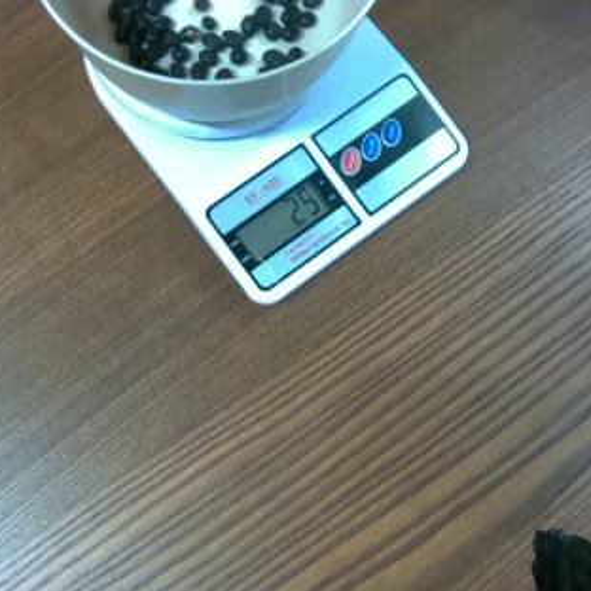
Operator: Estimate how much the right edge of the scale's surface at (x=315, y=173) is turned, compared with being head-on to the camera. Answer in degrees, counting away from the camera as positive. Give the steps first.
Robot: Normal (right, down, forward): (0.12, -0.17, -0.98)
Result: 9
